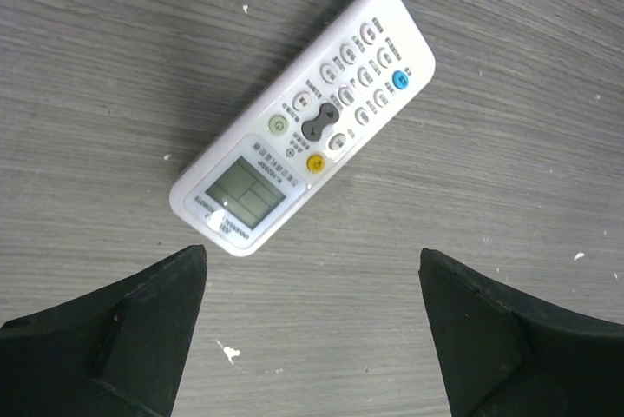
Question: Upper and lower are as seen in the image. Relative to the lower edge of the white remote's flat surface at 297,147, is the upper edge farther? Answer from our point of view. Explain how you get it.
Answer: Normal (right, down, forward): x=0.29, y=0.39, z=-0.87
Result: No

